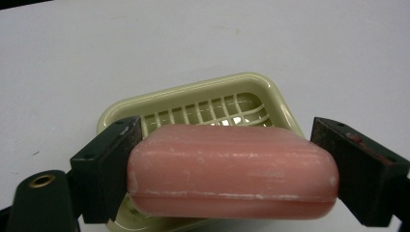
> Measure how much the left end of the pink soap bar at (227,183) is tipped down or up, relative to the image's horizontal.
Up by 1 degree.
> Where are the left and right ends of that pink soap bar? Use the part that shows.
(125,180) and (339,185)
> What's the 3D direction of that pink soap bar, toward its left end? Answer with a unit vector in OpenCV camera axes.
[-1.00, -0.03, -0.02]
